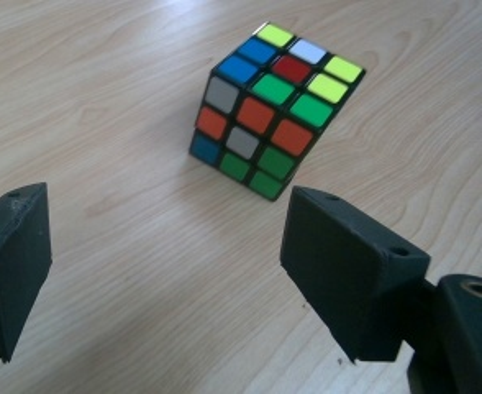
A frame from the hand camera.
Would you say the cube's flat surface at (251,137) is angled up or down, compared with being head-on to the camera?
Down.
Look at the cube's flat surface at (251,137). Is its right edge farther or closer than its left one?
Closer.
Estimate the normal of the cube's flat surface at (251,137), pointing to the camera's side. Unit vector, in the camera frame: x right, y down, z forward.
x=-0.43, y=0.62, z=-0.66
